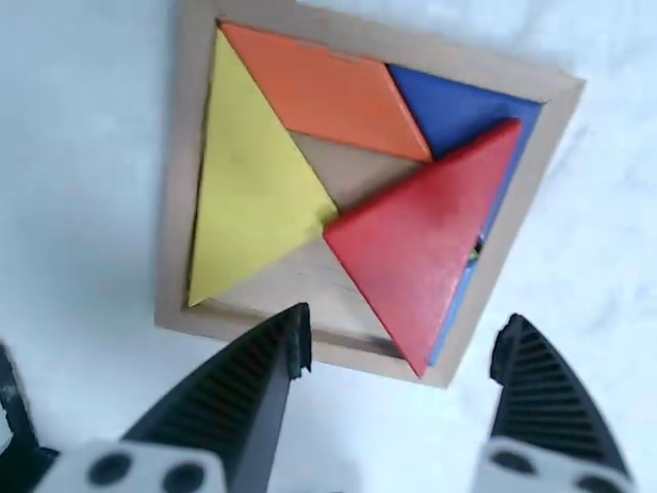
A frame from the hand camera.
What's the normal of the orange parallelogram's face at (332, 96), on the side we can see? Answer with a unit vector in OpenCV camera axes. [-0.04, 0.46, -0.89]
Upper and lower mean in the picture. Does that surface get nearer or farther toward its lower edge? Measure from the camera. farther
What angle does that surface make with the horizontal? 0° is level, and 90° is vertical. 1°
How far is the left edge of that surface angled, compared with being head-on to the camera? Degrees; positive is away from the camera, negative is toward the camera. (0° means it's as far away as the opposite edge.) 2
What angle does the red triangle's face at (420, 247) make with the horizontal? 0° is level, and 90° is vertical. 3°
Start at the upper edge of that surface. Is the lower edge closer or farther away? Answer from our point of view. farther away
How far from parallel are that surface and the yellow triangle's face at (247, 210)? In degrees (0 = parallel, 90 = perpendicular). 4°
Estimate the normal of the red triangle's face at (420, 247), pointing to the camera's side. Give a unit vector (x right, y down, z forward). [0.00, 0.44, -0.90]
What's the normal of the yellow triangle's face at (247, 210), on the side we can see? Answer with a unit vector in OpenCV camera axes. [0.04, 0.49, -0.87]
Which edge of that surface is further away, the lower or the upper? the lower edge
